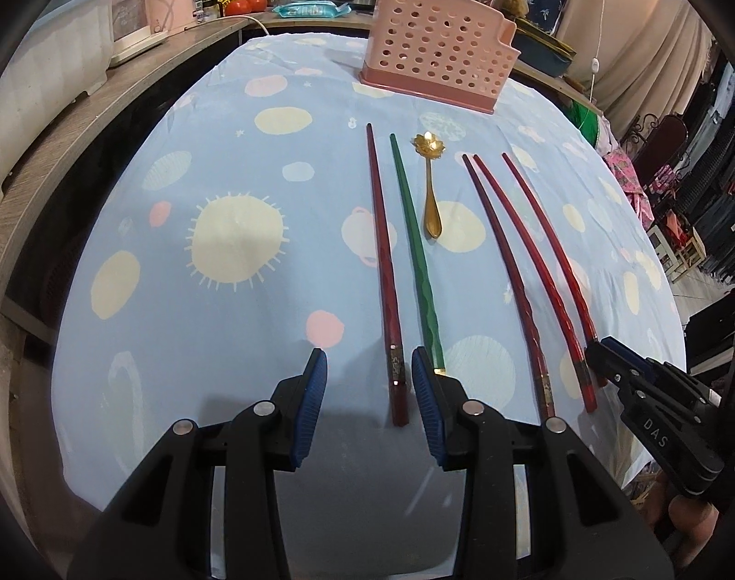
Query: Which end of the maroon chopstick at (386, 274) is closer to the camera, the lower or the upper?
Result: the lower end
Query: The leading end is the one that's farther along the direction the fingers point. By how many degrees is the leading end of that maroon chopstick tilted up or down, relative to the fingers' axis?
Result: 47 degrees up
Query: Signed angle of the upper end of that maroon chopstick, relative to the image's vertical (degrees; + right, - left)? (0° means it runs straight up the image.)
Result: -6
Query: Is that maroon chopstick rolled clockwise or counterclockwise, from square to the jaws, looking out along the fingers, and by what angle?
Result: 5 degrees counterclockwise
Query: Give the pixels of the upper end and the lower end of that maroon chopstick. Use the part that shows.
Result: (368, 123) and (400, 426)
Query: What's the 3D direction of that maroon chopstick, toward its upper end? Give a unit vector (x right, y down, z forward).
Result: (-0.06, -0.90, 0.43)
